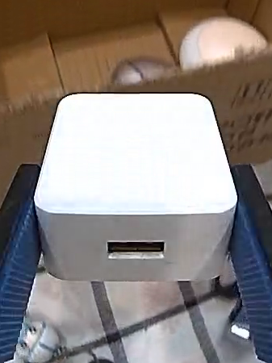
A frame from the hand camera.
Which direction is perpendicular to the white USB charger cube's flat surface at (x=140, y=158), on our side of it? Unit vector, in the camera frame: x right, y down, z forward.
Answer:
(0.02, -0.70, -0.72)
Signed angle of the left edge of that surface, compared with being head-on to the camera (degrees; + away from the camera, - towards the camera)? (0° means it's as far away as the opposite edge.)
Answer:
-2
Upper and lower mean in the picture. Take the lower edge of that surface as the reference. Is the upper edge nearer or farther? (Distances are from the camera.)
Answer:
Farther.
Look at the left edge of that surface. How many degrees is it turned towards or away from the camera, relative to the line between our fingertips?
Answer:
1° towards.
